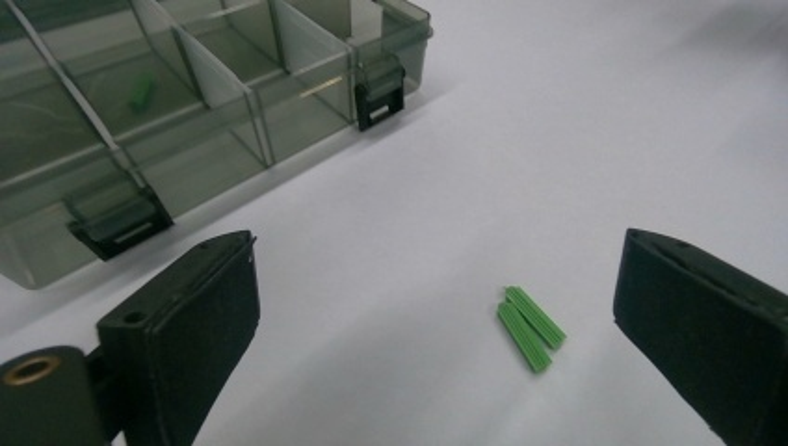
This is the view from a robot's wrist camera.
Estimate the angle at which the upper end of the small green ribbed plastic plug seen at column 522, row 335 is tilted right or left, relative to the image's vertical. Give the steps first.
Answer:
Ends: upper column 501, row 303; lower column 545, row 368
Result: 34 deg left
